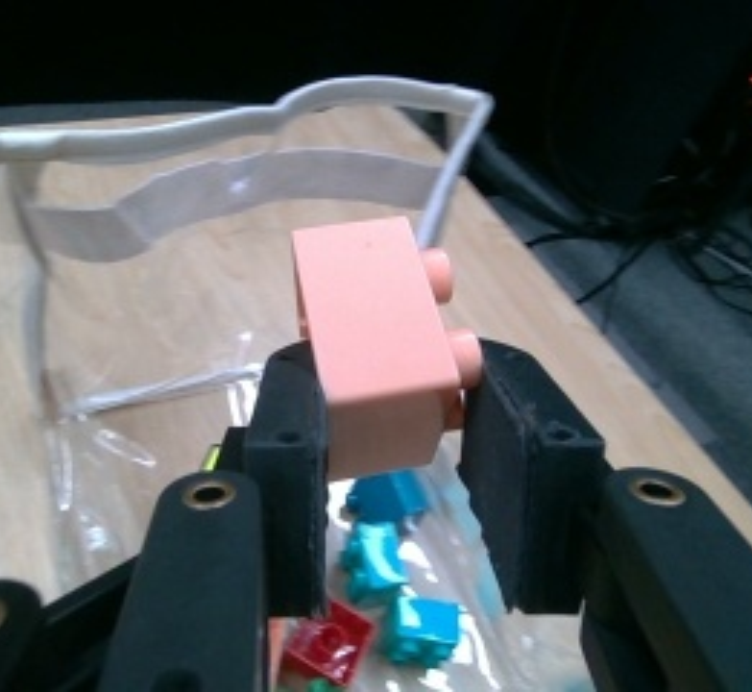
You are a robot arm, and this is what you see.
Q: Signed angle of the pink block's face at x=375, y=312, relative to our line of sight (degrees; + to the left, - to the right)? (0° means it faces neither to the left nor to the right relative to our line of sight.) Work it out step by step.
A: Normal (right, down, forward): [0.03, -0.46, -0.89]
Result: -2
